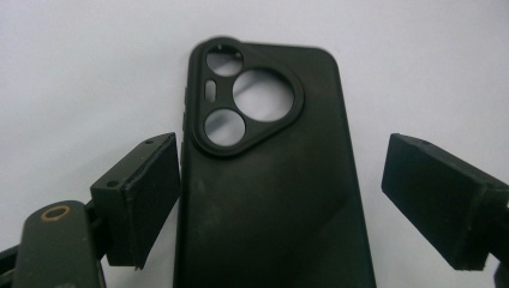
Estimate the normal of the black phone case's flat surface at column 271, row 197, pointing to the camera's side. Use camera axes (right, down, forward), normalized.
(0.12, -0.36, -0.93)

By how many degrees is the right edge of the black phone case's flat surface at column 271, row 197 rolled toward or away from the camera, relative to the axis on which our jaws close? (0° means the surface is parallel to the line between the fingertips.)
7° away from the camera.

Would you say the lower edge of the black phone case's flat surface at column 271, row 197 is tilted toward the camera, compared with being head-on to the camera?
Yes.

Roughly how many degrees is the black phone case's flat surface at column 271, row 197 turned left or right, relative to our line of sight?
11° right.

